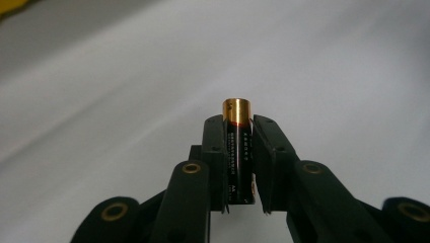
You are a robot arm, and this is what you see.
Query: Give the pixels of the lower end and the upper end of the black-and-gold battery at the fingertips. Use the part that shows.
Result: 241,204 and 236,98
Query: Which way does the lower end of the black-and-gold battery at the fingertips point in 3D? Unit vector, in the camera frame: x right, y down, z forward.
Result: (0.00, 0.93, -0.38)
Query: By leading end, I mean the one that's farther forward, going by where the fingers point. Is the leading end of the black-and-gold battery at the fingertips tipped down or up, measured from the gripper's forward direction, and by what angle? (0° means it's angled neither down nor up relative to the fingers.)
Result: up by 49 degrees
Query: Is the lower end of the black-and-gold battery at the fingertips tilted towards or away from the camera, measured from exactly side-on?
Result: towards
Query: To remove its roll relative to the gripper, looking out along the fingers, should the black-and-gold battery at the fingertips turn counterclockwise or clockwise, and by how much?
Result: turn it clockwise by 1 degree
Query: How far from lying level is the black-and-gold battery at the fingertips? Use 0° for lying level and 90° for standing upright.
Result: 1 degree
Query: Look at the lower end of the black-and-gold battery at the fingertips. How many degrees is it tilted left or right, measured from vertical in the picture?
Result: right by 3 degrees
